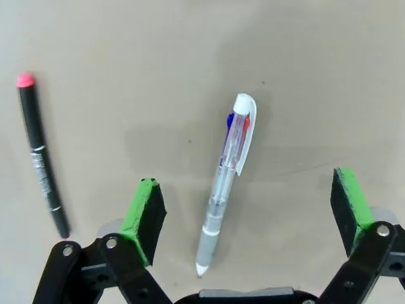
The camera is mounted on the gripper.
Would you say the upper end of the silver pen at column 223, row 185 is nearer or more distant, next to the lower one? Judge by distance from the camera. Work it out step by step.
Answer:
Ends: upper column 250, row 95; lower column 197, row 275
Axis, lower to upper (right, down, forward): x=0.19, y=-0.83, z=-0.52
Result: Nearer
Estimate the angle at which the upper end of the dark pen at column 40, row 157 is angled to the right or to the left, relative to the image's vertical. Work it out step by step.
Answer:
Ends: upper column 25, row 74; lower column 66, row 238
Result: 14° to the left
